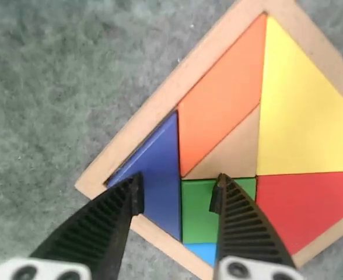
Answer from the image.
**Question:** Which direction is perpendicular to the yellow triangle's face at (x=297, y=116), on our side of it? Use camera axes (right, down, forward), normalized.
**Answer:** (0.05, 0.31, -0.95)

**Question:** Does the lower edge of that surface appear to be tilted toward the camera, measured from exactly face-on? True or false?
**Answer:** False

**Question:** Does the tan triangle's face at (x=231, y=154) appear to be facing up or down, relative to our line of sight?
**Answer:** Down

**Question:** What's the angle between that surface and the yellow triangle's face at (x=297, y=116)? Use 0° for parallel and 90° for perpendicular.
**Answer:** 1°

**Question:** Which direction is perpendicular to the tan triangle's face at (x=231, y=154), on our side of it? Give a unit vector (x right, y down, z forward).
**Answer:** (0.03, 0.31, -0.95)

